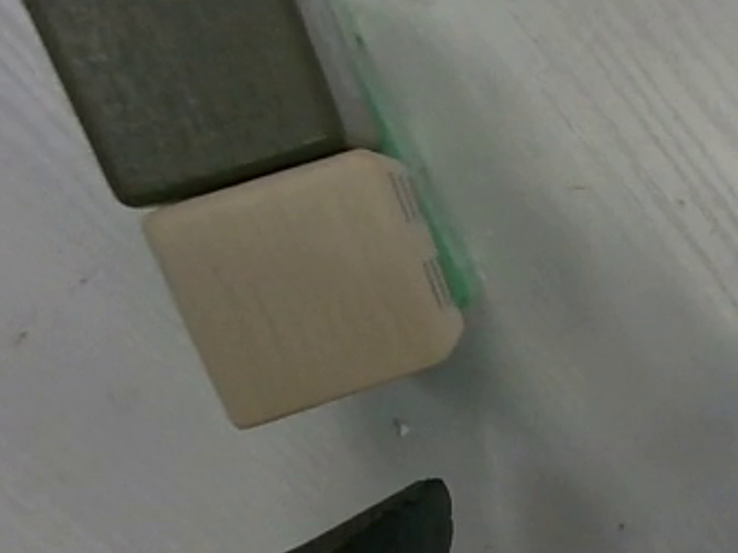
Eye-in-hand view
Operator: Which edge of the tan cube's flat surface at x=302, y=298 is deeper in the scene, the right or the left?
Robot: The left edge
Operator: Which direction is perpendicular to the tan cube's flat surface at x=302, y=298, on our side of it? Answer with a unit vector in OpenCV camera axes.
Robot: x=-0.17, y=0.07, z=-0.98
